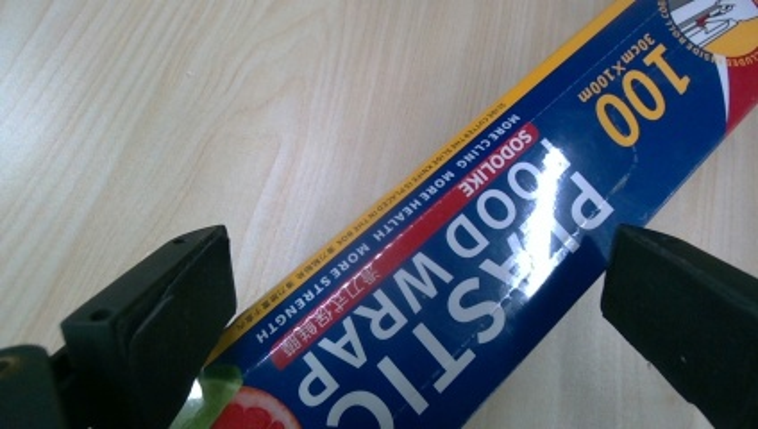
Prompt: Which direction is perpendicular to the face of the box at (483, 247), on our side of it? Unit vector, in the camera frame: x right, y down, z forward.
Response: (0.08, -0.24, -0.97)

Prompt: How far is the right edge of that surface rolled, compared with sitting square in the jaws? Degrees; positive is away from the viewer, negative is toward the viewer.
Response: 4

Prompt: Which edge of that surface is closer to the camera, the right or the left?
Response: The left edge

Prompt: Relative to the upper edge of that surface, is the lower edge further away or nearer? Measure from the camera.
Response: Nearer

